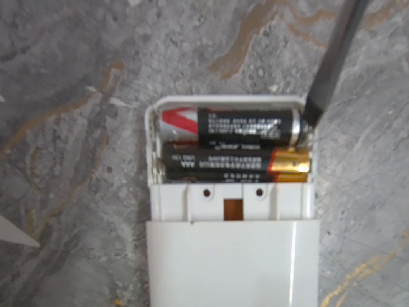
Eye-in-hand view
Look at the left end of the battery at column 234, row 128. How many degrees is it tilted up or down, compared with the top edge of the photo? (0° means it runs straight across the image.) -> 3 degrees up.
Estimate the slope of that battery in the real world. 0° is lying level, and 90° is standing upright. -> 8 degrees.
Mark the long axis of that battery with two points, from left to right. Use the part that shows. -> column 158, row 124 and column 308, row 133
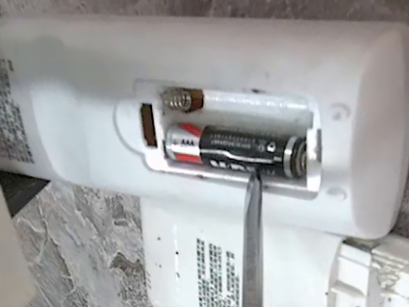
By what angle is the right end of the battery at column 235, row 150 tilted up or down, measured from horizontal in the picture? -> 8 degrees down.
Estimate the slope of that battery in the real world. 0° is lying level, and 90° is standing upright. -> 10 degrees.
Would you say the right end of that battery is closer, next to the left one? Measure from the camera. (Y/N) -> Y
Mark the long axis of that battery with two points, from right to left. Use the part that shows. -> column 308, row 160 and column 162, row 140
